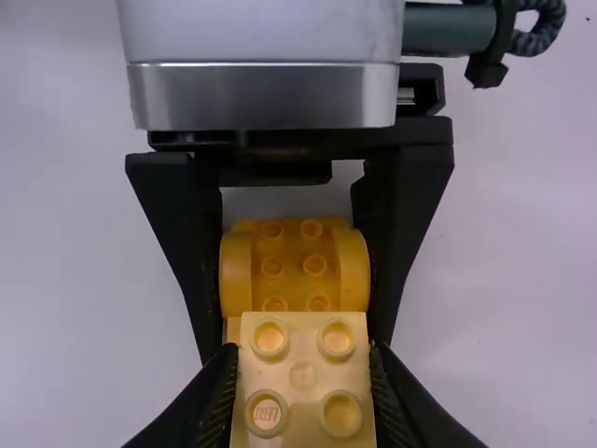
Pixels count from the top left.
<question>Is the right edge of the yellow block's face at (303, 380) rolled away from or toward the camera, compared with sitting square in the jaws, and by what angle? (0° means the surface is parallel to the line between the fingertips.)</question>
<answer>Away from the camera by 2°</answer>
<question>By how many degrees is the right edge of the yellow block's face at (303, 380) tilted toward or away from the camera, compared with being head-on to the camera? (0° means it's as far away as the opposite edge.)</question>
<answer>Away from the camera by 1°</answer>
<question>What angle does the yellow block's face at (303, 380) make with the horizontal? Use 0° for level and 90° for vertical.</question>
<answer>2°</answer>
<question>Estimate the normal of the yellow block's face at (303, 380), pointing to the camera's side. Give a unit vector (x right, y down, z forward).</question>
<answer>[0.01, -0.48, -0.88]</answer>
